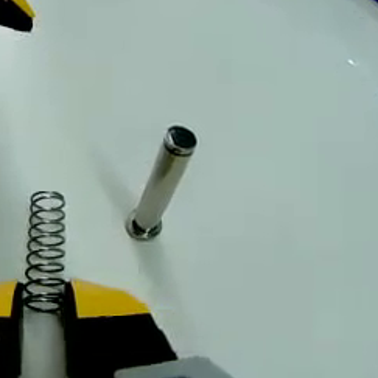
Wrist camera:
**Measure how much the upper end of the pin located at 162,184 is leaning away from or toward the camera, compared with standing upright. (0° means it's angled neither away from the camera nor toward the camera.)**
1° toward the camera

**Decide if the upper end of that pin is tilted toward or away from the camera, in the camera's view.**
toward the camera

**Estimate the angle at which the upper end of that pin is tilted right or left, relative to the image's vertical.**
24° right

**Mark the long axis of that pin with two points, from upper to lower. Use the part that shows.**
186,127 and 135,239

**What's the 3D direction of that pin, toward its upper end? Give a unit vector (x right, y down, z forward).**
x=0.32, y=-0.58, z=-0.75

